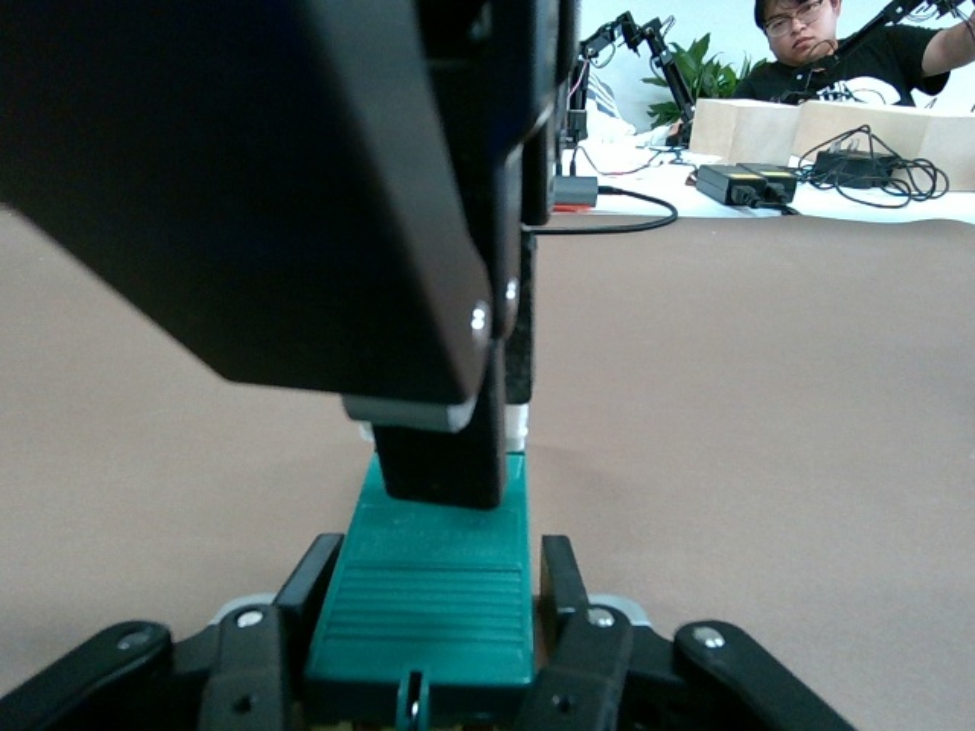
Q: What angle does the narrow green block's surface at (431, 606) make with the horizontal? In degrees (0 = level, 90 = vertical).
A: 3°
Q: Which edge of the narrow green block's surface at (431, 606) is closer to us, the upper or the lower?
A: Lower
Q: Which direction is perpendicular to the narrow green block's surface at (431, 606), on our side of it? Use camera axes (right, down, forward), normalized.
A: x=0.01, y=-0.87, z=-0.49
